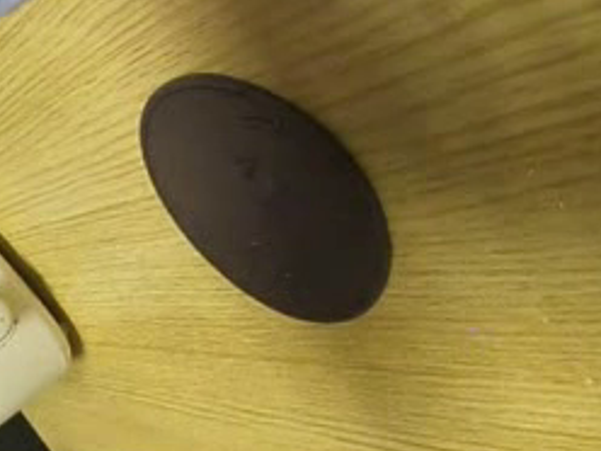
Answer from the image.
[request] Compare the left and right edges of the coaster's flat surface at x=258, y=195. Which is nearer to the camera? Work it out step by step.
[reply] Normal (right, down, forward): (-0.56, 0.53, -0.64)
Result: The right edge.
